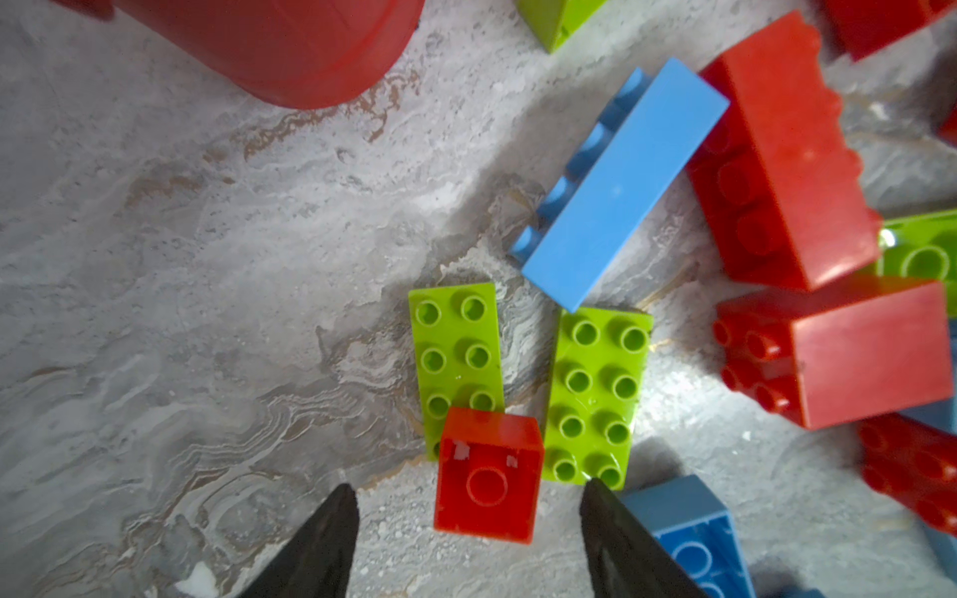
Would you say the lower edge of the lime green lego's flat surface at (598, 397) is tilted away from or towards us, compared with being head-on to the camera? away
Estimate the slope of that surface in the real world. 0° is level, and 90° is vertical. 2°
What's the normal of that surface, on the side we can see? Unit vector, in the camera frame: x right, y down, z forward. x=-0.08, y=0.12, z=-0.99
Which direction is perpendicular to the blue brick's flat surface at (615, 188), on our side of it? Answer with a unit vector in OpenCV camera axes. x=-0.04, y=0.14, z=-0.99
